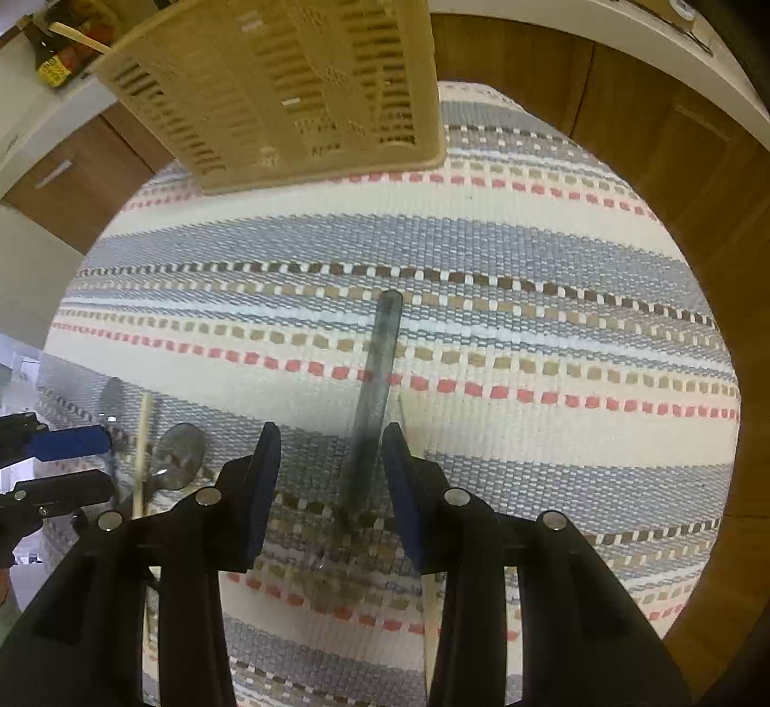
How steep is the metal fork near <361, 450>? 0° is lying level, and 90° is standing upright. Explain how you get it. Ends: upper <396, 290>; lower <319, 606>
Axis, lower to upper (right, down, forward): x=0.20, y=-0.96, z=0.20
Up: x=-0.13, y=-0.23, z=-0.96
Result: 0°.
